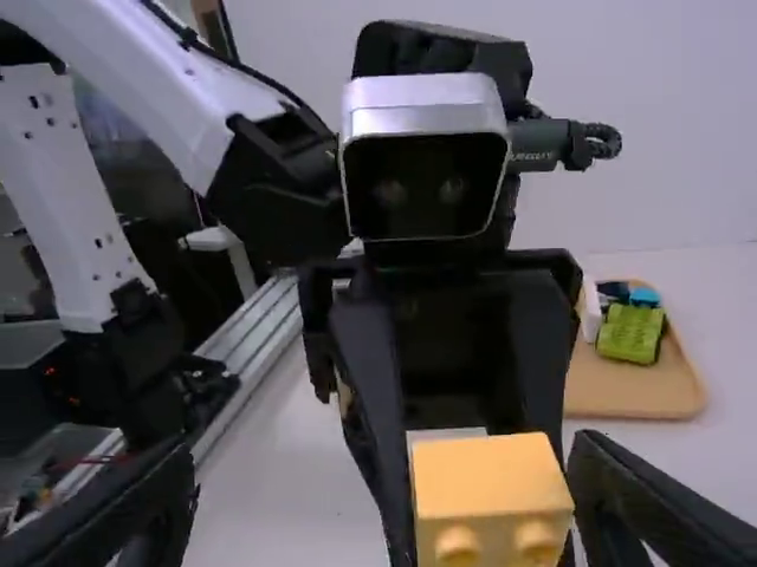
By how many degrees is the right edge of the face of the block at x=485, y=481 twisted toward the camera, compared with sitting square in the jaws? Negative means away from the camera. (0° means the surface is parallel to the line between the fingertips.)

6

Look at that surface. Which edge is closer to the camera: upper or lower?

Lower.

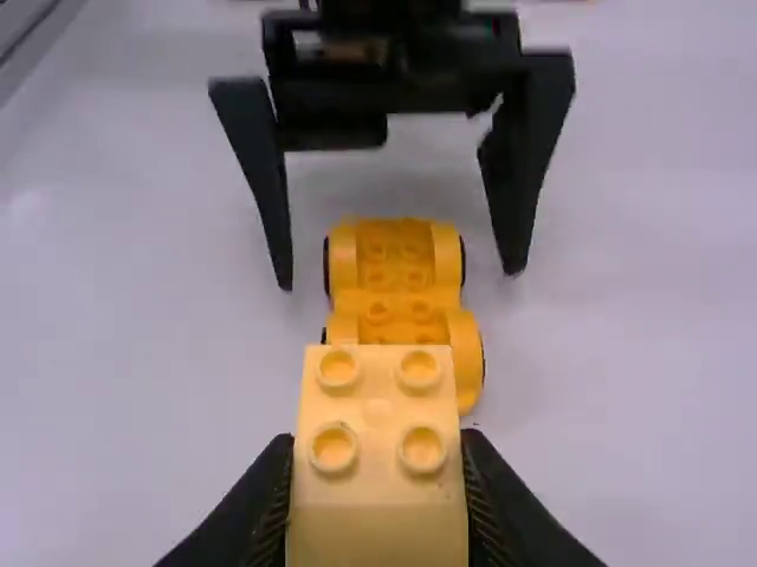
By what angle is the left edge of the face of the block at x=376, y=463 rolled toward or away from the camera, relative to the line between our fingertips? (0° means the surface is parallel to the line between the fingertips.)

2° away.

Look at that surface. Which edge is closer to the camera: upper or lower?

Lower.

